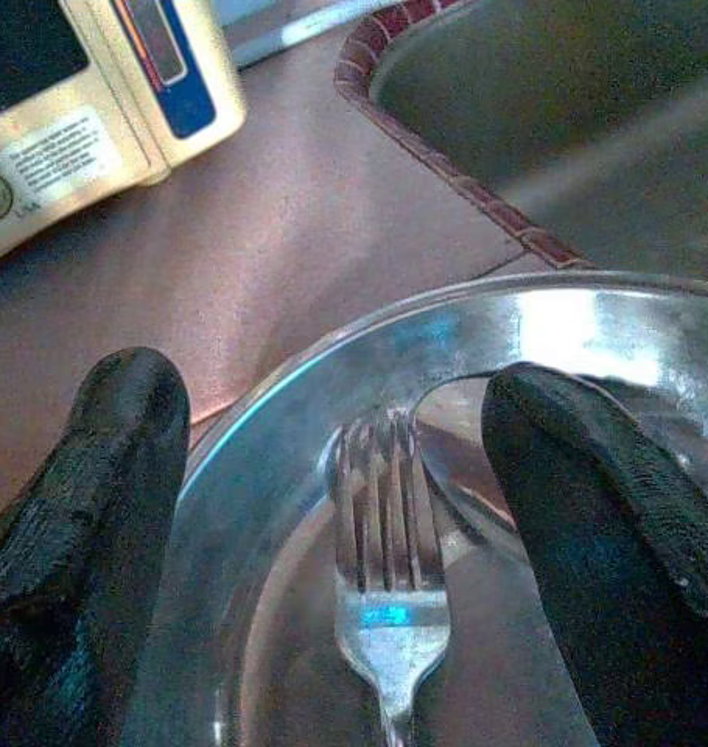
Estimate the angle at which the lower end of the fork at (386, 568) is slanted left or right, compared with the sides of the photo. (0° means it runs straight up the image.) right by 4°
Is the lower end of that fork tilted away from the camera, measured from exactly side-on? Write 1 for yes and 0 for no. 0
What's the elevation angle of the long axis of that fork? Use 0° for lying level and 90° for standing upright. 0°
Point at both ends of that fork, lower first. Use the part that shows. (398, 746) and (376, 414)
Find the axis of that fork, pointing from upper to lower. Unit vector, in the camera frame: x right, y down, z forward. (0.04, 0.80, -0.60)
